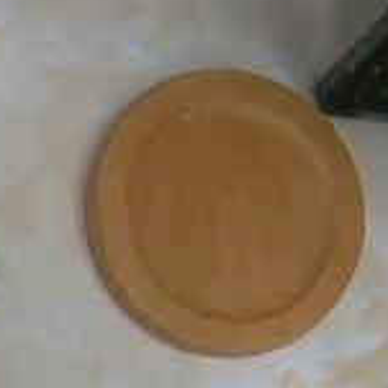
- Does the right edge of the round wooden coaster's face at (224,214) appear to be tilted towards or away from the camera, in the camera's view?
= Away
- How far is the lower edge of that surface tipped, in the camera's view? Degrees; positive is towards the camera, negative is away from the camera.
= 21
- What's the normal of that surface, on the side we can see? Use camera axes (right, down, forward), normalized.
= (0.46, -0.34, -0.82)
